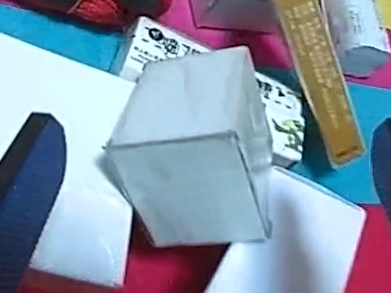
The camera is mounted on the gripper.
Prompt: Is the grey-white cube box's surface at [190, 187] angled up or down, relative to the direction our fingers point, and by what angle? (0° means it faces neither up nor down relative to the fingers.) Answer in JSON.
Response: {"direction": "down", "degrees": 8}

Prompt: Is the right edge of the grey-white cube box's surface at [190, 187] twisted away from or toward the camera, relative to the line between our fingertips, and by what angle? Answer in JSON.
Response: {"direction": "toward", "degrees": 7}

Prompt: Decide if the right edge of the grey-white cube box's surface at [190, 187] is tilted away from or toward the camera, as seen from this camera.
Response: Toward.

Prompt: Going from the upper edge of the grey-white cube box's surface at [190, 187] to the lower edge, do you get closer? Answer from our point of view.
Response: No.

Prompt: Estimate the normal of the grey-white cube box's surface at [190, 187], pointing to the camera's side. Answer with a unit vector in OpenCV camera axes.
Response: [-0.15, 0.64, -0.75]

